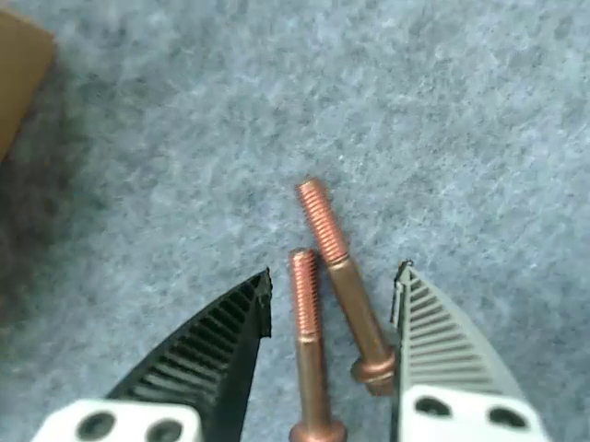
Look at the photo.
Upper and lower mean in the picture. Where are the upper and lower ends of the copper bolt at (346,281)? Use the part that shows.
(308,179) and (389,394)
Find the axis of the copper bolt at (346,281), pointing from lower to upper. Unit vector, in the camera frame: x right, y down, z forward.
(-0.36, -0.93, -0.06)
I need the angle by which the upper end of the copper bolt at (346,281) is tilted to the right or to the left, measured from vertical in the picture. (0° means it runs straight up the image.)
left by 21°
